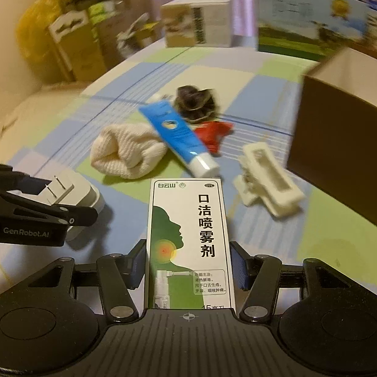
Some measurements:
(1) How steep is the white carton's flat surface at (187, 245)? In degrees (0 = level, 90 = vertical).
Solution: 7 deg.
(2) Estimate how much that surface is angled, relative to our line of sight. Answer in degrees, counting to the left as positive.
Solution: 0
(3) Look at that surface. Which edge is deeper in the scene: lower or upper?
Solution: The upper edge.
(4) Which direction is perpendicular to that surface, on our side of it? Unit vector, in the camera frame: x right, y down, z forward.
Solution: (0.01, -0.60, -0.80)
